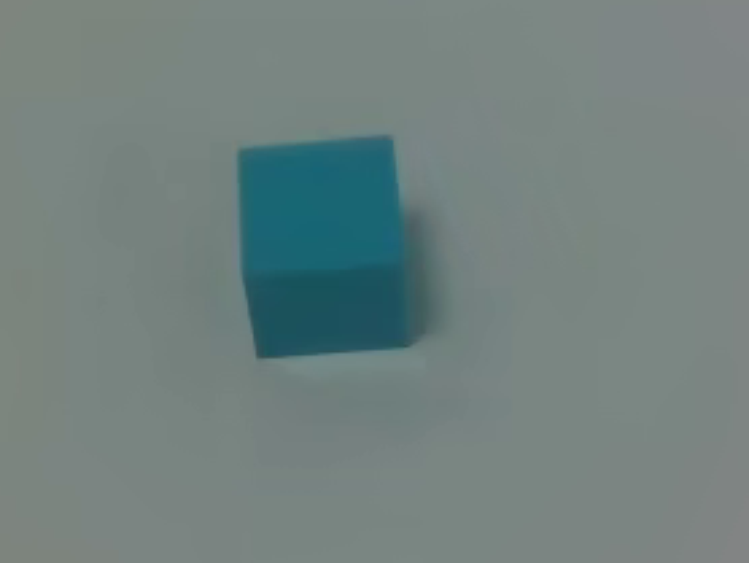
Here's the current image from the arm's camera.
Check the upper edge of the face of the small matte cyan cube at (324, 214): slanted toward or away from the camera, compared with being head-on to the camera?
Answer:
Away
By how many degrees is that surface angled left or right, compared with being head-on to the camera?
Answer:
Left by 2 degrees
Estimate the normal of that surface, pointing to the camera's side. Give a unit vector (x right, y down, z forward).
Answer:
(-0.01, -0.54, -0.84)
